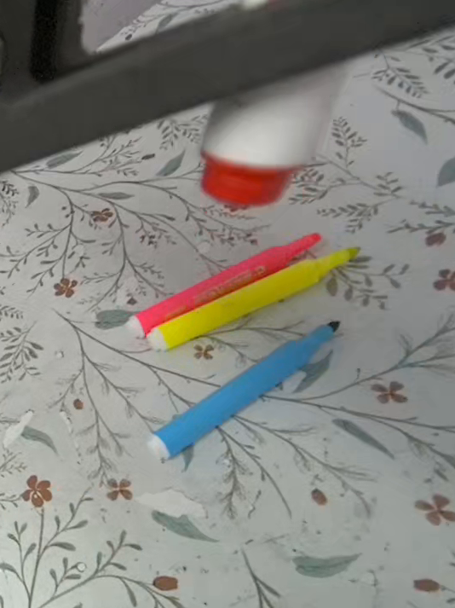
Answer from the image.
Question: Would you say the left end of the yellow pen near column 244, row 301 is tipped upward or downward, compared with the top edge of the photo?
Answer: down

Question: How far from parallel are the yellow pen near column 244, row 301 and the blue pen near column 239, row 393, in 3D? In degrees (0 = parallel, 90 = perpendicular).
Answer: 13 deg

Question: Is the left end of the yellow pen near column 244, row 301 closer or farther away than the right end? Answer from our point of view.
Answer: closer

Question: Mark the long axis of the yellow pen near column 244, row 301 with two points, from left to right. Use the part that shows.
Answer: column 149, row 343 and column 357, row 250

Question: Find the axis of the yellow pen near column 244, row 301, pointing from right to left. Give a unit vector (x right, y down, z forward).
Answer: (-0.84, 0.40, -0.36)

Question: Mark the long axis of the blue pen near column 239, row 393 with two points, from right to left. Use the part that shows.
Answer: column 340, row 324 and column 152, row 452

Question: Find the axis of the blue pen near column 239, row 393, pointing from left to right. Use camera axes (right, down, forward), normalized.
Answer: (0.69, -0.53, 0.49)

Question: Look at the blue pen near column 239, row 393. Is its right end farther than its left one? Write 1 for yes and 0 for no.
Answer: 1

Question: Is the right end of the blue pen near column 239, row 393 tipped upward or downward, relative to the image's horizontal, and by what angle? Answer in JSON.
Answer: {"direction": "up", "degrees": 34}

